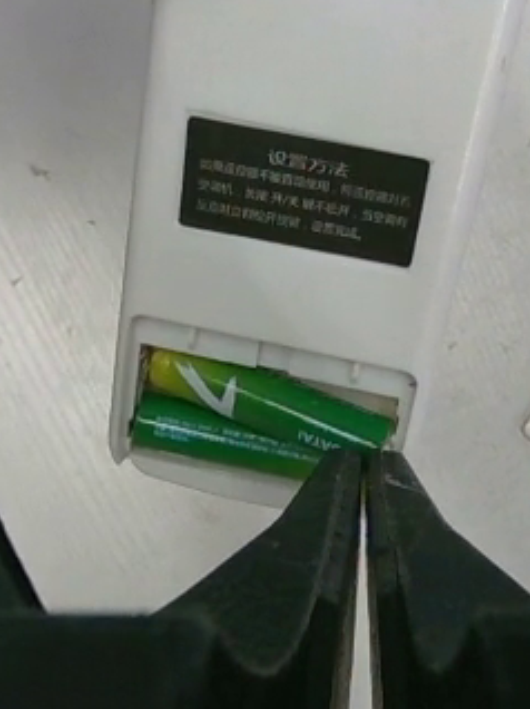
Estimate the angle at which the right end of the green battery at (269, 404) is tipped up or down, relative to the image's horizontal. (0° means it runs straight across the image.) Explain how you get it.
Ends: right (388, 443); left (146, 364)
Result: 18° down
